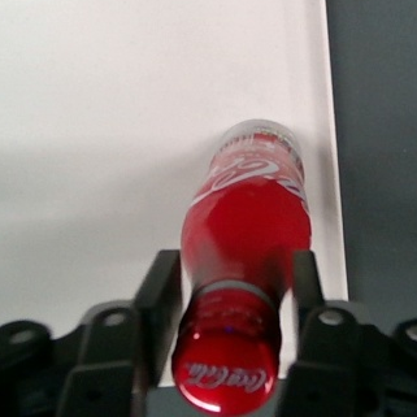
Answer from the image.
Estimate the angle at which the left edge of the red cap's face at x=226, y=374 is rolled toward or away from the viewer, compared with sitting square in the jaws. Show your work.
Normal (right, down, forward): [-0.12, 0.27, -0.96]
Line between the fingertips: [0.99, -0.01, -0.11]
Result: 1 degree away
